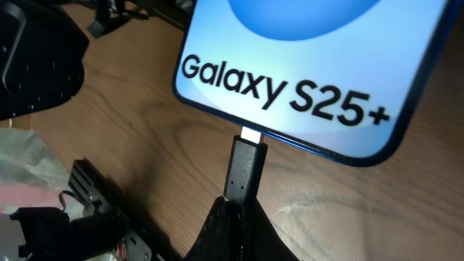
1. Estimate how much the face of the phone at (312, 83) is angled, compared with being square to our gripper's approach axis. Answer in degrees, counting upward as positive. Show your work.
Normal (right, down, forward): x=-0.45, y=0.01, z=-0.89
Fingers: x=0.00, y=-0.42, z=0.91
Result: 24
